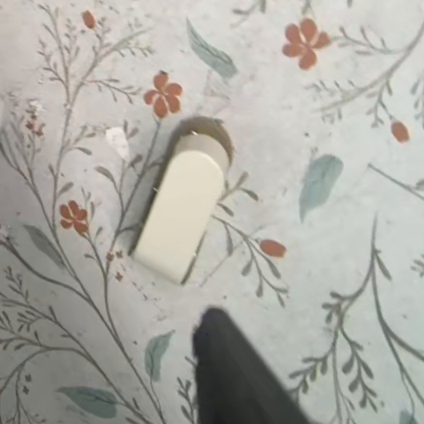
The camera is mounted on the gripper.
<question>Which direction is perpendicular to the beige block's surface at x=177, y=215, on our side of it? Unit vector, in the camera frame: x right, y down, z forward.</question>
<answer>x=-0.07, y=0.50, z=-0.86</answer>
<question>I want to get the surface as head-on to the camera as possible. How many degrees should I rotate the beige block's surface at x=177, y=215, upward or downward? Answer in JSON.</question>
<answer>{"turn": "up", "degrees": 31}</answer>
